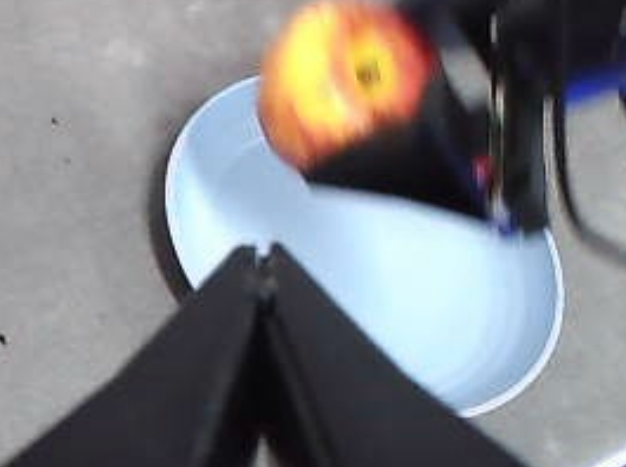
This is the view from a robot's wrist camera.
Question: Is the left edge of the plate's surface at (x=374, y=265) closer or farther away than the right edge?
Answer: Closer

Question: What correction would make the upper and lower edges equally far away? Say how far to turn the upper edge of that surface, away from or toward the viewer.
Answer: Turn it 35 degrees toward the viewer

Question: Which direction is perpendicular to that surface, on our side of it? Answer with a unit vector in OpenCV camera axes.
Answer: [0.33, -0.55, -0.77]

